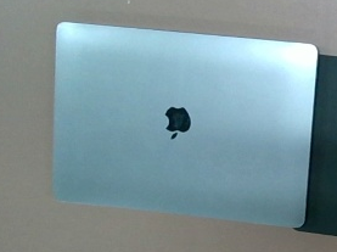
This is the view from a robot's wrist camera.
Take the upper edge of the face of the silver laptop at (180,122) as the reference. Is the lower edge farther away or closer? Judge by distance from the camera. Farther away
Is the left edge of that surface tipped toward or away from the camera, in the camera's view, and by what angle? Away by 24°
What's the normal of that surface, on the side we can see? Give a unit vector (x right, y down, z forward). (-0.42, 0.15, -0.89)
